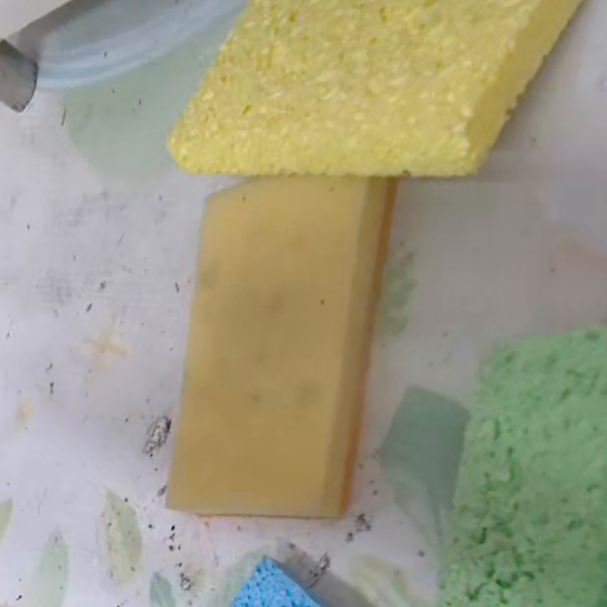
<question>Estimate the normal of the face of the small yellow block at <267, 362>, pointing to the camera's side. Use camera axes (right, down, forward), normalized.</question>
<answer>[-0.52, -0.34, -0.78]</answer>
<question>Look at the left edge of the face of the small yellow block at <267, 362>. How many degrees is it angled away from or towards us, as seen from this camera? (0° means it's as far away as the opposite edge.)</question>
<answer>36° away from us</answer>
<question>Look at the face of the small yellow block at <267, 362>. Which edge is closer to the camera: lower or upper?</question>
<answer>The lower edge</answer>
